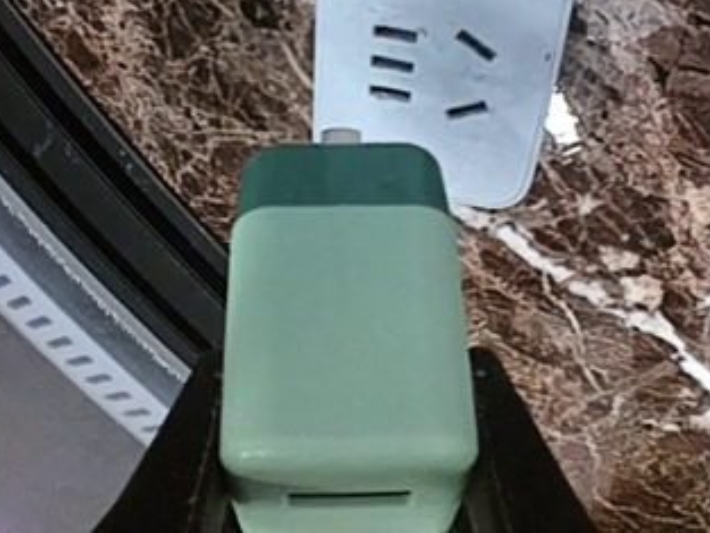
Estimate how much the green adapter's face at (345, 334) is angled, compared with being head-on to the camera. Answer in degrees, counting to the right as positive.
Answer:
3
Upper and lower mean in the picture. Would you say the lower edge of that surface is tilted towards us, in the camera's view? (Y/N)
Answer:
Y
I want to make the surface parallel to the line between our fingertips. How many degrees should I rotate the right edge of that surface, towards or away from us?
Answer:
turn it 3° towards us
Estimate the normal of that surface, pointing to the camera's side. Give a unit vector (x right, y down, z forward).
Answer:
(0.06, -0.55, -0.83)
